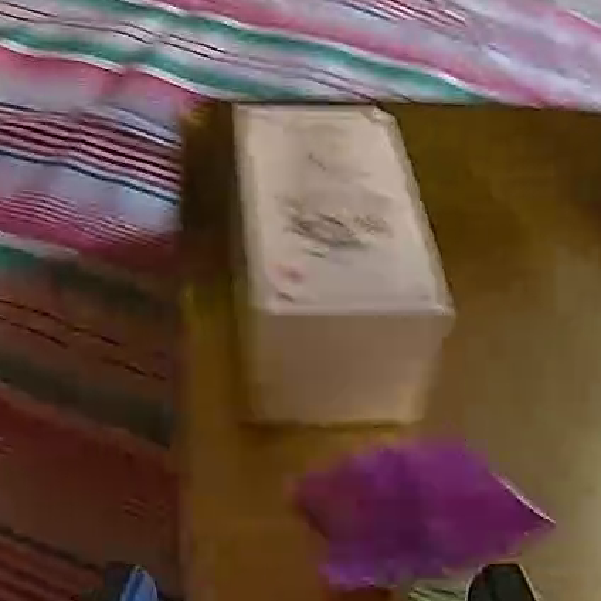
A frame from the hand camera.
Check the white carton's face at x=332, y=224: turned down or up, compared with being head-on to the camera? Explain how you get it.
Normal (right, down, forward): [0.10, -0.68, -0.73]
Result: Up.

